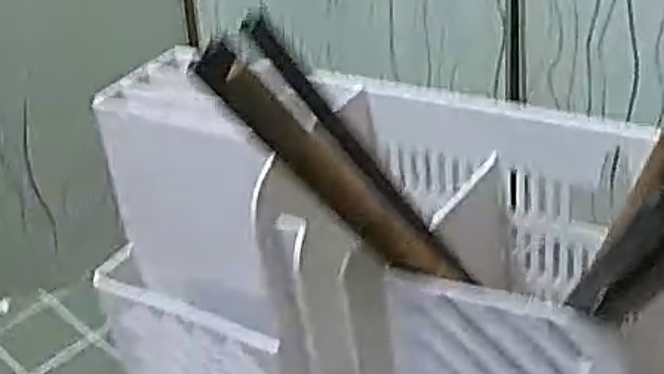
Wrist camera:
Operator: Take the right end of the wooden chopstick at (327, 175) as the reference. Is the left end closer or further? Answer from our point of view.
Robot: closer
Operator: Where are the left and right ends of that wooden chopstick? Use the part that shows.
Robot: (199, 54) and (459, 294)
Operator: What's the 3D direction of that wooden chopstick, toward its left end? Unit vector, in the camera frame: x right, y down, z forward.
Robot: x=-0.68, y=-0.61, z=-0.41
